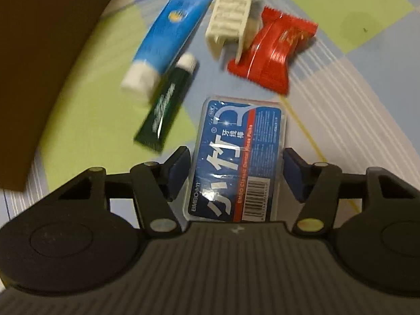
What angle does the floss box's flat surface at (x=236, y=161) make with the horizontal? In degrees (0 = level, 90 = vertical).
3 deg

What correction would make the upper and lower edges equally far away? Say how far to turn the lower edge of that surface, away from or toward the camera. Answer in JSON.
{"turn": "away", "degrees": 8}

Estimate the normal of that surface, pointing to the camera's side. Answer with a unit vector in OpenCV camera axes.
(-0.17, -0.16, -0.97)

